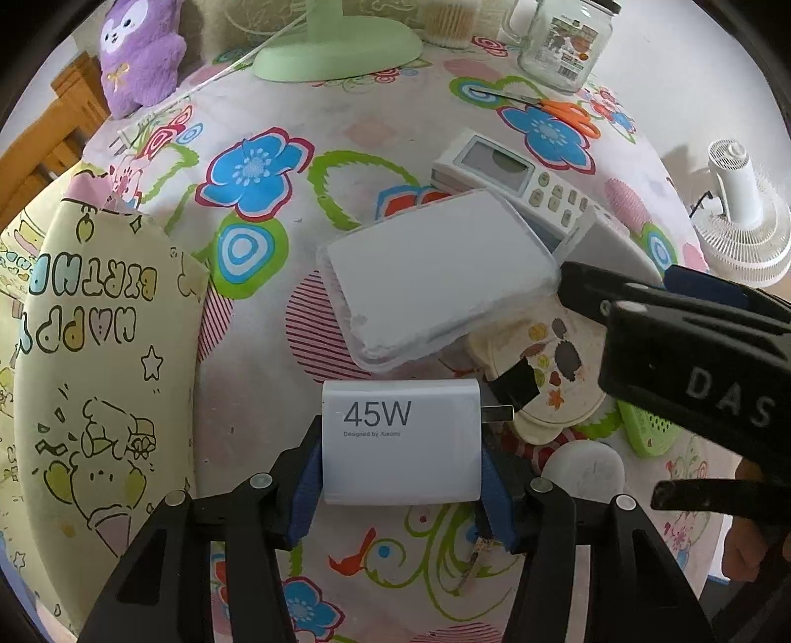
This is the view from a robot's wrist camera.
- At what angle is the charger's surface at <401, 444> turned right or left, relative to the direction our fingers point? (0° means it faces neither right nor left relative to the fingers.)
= 0°.
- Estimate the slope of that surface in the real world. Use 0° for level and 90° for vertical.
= 3°.
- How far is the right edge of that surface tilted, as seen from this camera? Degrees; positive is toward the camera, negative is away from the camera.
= -1
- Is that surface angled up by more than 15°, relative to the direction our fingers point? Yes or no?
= Yes.
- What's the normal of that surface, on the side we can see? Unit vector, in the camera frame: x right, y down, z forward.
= (0.00, -0.32, -0.95)
